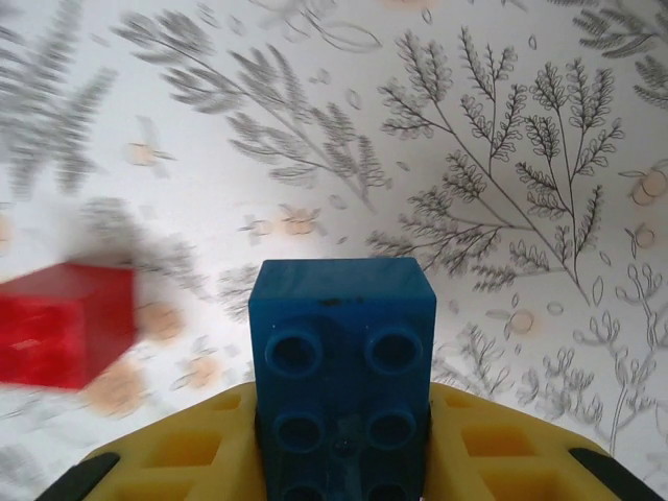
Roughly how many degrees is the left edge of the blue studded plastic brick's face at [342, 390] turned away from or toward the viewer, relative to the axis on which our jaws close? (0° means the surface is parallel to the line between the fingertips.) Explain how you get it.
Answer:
Normal (right, down, forward): [0.01, 0.23, -0.97]
Line between the fingertips: [1.00, -0.02, -0.01]
Result: 1° toward
